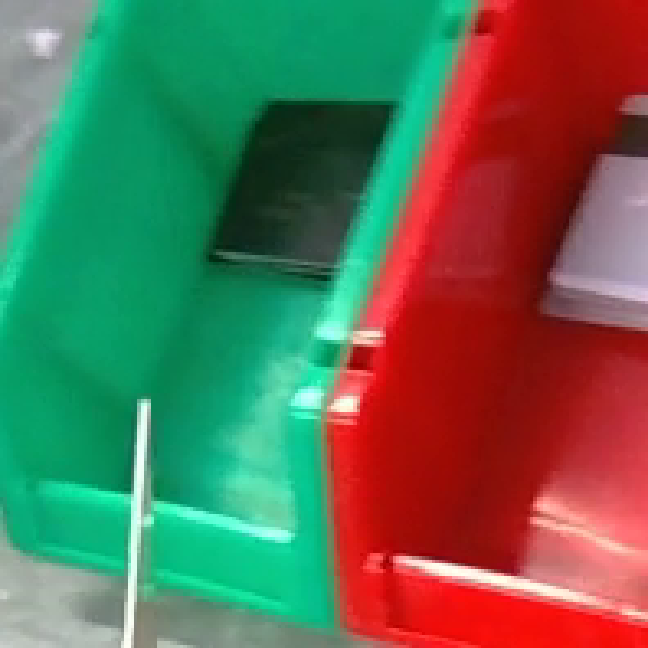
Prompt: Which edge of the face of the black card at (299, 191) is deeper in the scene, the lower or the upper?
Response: Upper.

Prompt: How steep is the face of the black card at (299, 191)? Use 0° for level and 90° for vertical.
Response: 2°.

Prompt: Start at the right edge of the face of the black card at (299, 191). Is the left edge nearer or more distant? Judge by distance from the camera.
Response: More distant.

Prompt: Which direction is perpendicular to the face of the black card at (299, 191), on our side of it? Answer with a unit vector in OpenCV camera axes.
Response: (-0.41, -0.44, -0.80)

